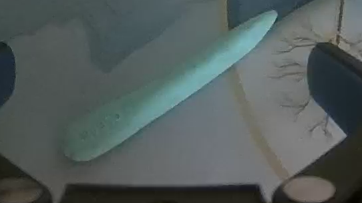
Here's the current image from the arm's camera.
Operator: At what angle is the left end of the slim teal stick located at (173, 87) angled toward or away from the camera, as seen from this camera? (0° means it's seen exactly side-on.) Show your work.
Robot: Ends: left (64, 153); right (278, 16)
Axis, right to left (right, down, forward): x=-0.82, y=0.55, z=-0.16
Result: Toward the camera by 10 degrees
